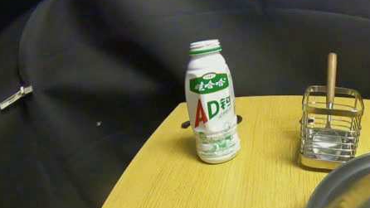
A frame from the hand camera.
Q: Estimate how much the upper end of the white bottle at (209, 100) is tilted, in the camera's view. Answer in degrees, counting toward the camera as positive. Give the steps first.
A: Ends: upper (203, 40); lower (221, 162)
Axis, lower to upper (right, down, forward): [-0.21, -0.97, -0.15]
Result: 10
